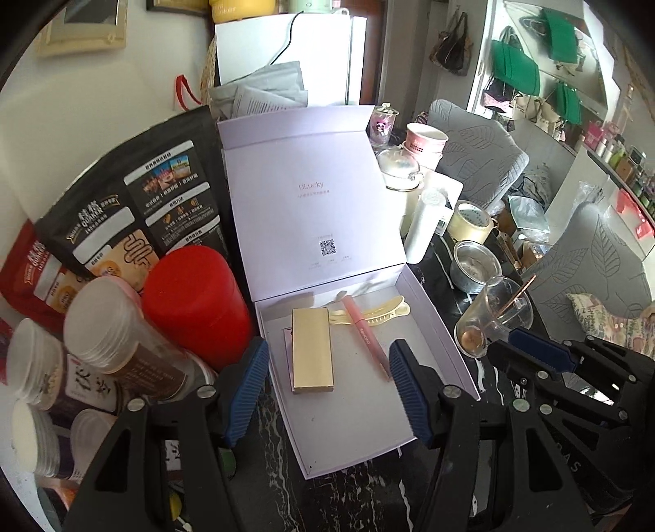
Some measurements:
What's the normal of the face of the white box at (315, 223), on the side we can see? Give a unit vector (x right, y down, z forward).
(0.20, -0.10, -0.97)
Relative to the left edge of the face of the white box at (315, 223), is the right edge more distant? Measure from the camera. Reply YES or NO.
YES
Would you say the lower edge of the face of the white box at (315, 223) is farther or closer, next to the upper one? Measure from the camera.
Closer
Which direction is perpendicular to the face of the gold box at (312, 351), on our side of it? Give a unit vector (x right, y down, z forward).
(0.09, -0.63, -0.77)
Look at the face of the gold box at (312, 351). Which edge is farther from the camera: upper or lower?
The upper edge
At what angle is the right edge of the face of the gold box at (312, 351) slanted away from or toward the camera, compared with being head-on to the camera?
Away from the camera by 2 degrees
